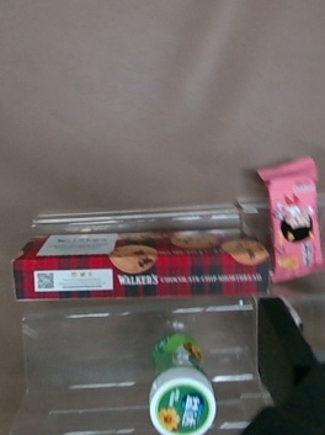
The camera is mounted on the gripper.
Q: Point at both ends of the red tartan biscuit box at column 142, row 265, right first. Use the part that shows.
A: column 269, row 263 and column 13, row 266
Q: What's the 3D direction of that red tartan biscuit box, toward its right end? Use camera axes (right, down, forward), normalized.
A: [1.00, -0.01, 0.05]
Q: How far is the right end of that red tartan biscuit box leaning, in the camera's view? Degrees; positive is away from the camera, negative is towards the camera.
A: 1
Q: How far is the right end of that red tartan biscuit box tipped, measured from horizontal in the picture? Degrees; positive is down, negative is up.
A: -1
